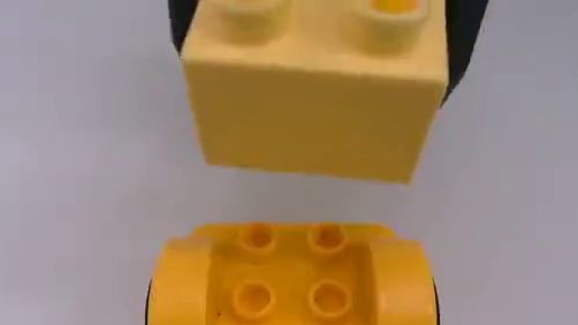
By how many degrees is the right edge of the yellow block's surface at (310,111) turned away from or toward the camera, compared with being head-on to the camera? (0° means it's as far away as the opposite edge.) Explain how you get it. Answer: Normal (right, down, forward): [-0.12, 0.72, -0.68]
Result: 7° toward.
